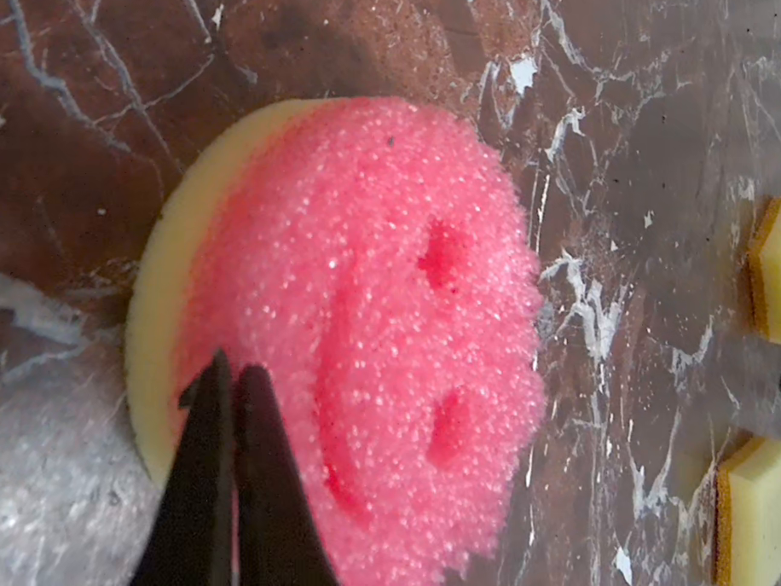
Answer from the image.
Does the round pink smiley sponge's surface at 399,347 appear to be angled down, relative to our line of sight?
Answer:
yep
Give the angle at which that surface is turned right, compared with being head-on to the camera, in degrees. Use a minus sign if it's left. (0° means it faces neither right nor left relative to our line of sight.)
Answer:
51
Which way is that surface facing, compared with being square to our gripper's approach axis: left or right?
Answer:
right
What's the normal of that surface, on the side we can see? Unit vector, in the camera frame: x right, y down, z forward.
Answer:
x=0.75, y=0.18, z=-0.64
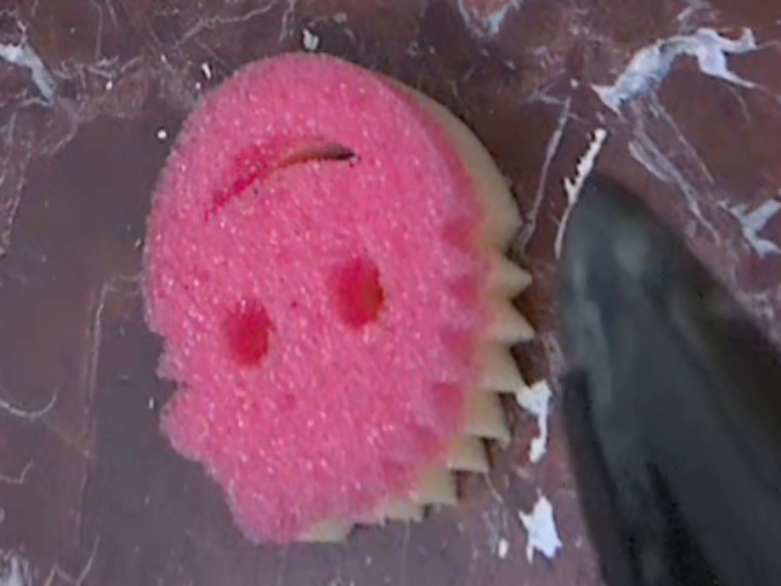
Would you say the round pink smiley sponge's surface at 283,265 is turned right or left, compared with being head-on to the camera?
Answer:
left
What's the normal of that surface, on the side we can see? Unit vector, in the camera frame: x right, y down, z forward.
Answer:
x=-0.50, y=-0.05, z=-0.86
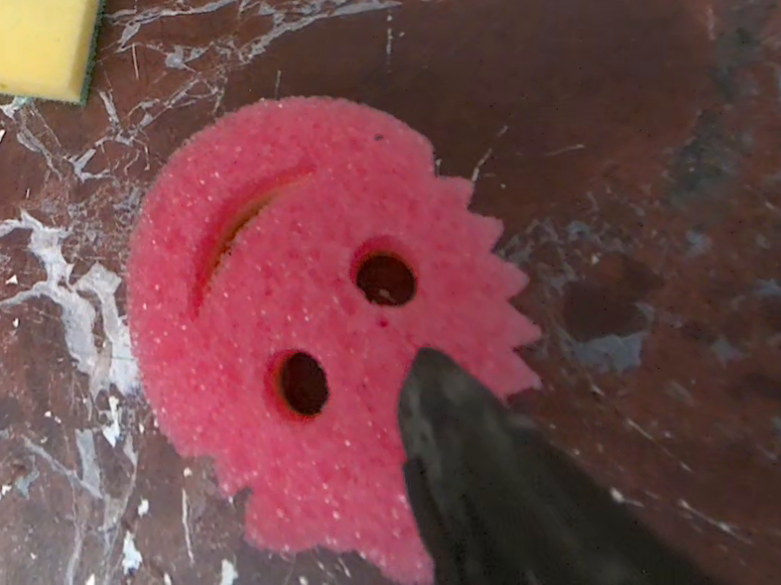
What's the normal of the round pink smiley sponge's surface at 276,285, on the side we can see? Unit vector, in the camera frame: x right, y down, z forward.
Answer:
x=-0.03, y=-0.07, z=-1.00
